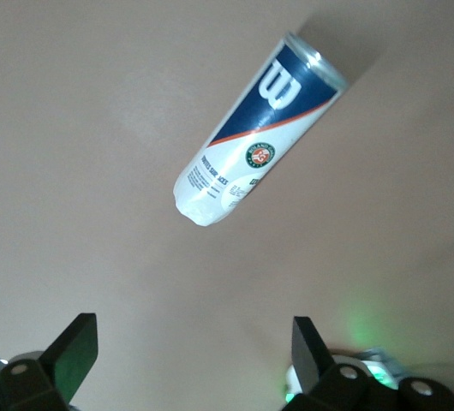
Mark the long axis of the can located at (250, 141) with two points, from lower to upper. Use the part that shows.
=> (184, 216) and (323, 57)
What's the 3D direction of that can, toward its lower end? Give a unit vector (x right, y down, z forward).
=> x=-0.60, y=0.63, z=0.49
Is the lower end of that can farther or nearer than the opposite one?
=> farther
